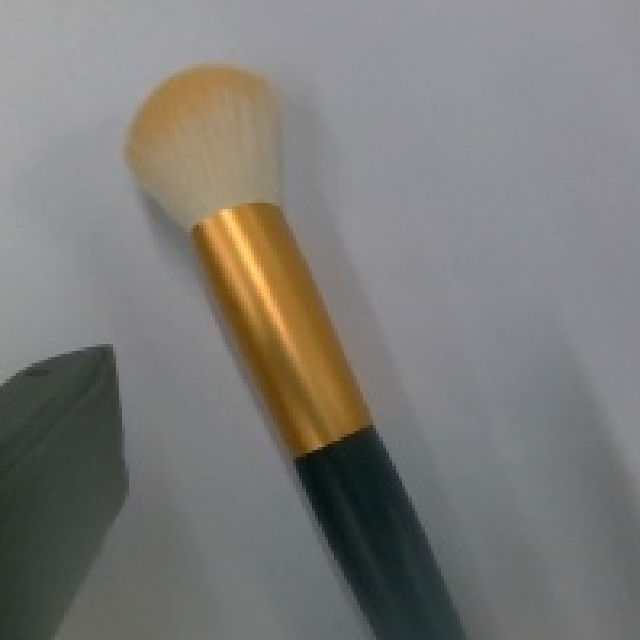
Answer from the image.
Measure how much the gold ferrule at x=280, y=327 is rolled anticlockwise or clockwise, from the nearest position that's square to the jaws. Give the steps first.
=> Ends: upper x=227, y=210; lower x=332, y=441
Axis, lower to upper (right, down, forward): (-0.41, -0.91, 0.10)
Fingers: (0.06, -0.30, 0.95)
Result: 27° anticlockwise
